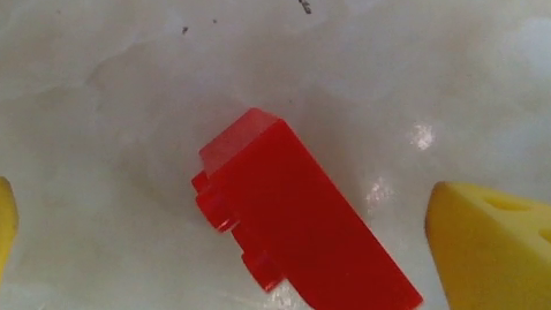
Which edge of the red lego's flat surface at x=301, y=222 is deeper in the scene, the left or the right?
the right edge
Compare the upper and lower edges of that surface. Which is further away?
the lower edge
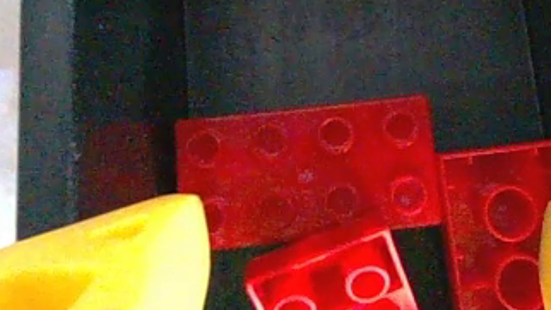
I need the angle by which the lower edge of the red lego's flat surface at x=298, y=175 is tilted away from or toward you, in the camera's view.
0°
